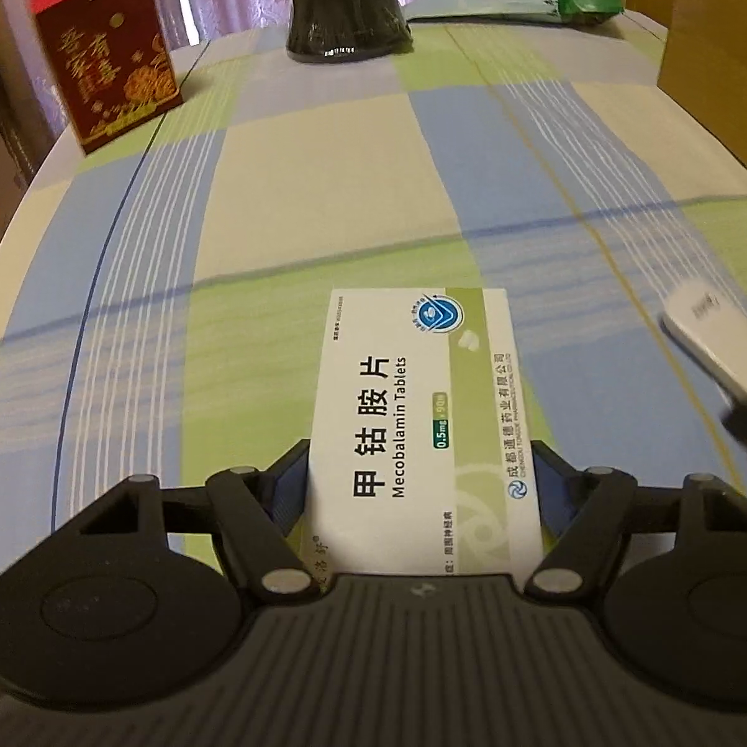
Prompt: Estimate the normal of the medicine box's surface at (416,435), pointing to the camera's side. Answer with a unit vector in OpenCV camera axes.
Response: [-0.10, -0.53, -0.84]

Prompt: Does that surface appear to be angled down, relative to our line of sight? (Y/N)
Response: N

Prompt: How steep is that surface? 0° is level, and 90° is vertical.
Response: 2 degrees.

